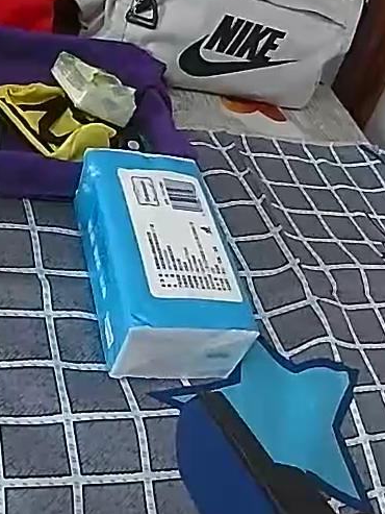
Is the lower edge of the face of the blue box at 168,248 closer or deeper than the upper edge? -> Closer.
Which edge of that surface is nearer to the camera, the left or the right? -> The left edge.
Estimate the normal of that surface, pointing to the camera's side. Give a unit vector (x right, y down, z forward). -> [0.37, -0.66, -0.65]
